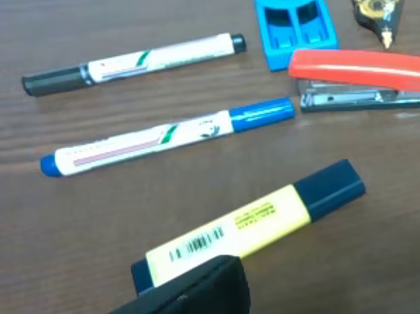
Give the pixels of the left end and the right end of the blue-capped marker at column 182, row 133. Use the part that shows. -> column 40, row 167 and column 293, row 106
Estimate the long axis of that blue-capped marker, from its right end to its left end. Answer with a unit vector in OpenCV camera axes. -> (-0.95, 0.26, 0.16)
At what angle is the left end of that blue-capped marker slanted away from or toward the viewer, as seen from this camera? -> 12 degrees away
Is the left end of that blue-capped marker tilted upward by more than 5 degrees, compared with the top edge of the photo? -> no
